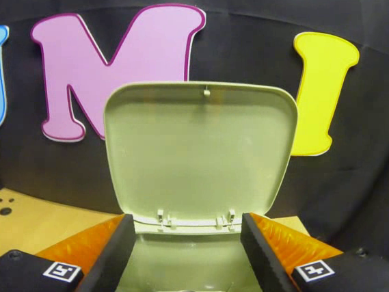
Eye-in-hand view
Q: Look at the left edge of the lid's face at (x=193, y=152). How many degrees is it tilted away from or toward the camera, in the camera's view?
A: 2° toward
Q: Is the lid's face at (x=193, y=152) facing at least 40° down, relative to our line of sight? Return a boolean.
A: False
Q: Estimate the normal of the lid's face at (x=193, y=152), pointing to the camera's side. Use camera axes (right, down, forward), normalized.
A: [0.03, 0.40, -0.92]
